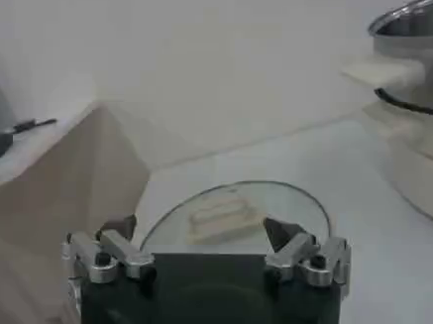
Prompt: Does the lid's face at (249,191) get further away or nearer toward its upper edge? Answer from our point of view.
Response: further away

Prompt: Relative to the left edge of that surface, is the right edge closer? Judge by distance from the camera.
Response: yep

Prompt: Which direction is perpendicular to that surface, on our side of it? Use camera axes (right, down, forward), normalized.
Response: x=-0.30, y=-0.85, z=-0.44

